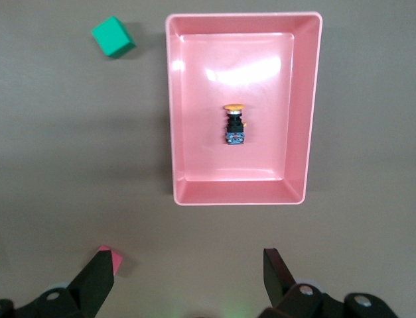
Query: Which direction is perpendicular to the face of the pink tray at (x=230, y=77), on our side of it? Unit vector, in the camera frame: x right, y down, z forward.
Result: [-0.01, 0.28, -0.96]
